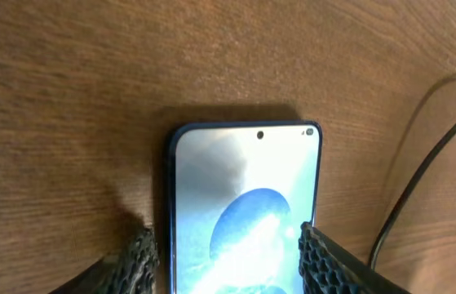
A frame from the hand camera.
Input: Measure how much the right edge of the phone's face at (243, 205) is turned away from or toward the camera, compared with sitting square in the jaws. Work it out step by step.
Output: Normal (right, down, forward): (0.50, 0.14, -0.86)
Line between the fingertips: (1.00, 0.01, 0.00)
Result: Away by 30°
